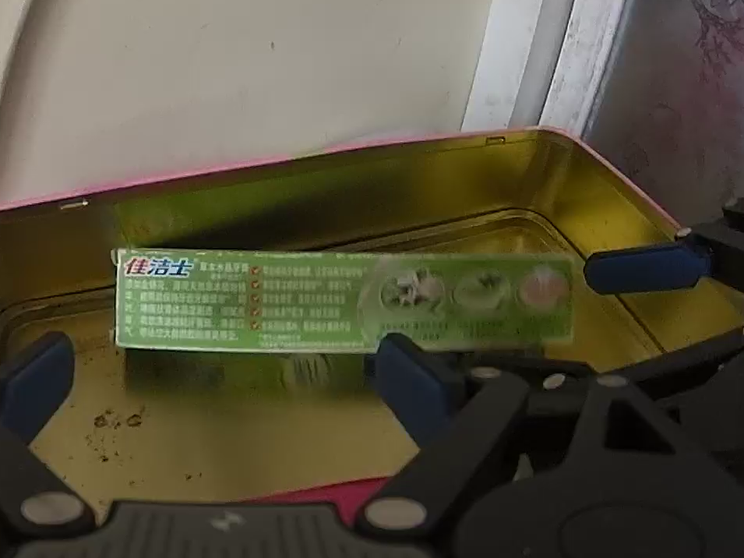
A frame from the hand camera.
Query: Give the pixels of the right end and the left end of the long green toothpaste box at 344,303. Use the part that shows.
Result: 574,299 and 113,296
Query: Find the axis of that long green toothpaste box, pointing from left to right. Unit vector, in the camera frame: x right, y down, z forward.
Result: [0.97, 0.01, 0.22]
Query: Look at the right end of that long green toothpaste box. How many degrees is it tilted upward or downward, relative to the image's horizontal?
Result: 0°
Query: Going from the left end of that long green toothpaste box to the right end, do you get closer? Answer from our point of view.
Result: no
